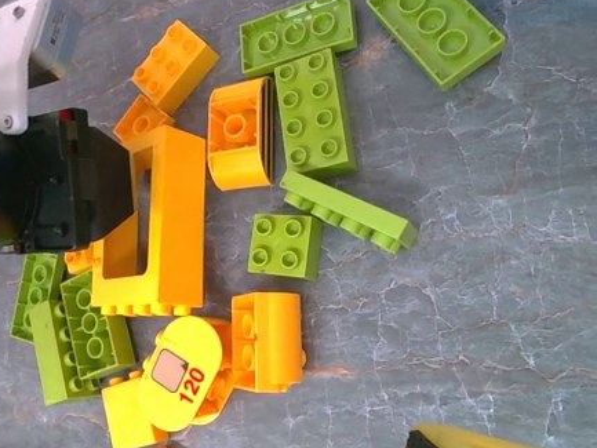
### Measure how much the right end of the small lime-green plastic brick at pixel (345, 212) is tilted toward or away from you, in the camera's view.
19° toward.

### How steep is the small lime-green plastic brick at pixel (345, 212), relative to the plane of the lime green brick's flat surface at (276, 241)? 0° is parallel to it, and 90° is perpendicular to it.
0°.

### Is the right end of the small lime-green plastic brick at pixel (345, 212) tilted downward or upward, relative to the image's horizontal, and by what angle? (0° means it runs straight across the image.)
24° down.

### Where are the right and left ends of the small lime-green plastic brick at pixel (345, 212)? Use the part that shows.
(415, 242) and (280, 183)

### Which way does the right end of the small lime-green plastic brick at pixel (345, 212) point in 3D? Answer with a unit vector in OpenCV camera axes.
x=0.83, y=0.41, z=-0.38

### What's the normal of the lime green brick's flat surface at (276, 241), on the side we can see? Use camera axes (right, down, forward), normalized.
x=-0.33, y=-0.20, z=-0.92

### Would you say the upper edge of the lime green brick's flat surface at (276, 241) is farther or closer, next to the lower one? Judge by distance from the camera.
Farther.

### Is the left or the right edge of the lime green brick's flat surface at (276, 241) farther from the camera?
Left.

